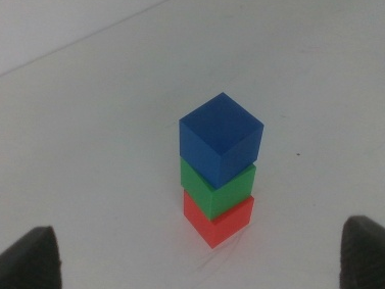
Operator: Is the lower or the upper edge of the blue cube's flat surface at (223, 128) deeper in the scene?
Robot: Upper.
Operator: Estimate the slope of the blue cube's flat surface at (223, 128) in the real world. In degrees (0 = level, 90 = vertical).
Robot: 3°.
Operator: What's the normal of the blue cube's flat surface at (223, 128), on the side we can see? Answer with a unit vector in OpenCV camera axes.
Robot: (-0.03, -0.57, -0.82)
